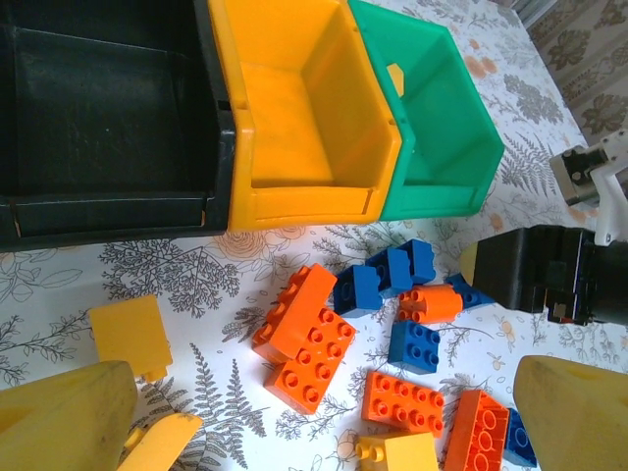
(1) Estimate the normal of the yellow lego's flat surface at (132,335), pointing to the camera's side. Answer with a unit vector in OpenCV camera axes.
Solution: [0.43, -0.38, -0.82]
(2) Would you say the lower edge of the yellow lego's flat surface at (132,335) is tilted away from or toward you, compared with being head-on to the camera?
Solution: toward
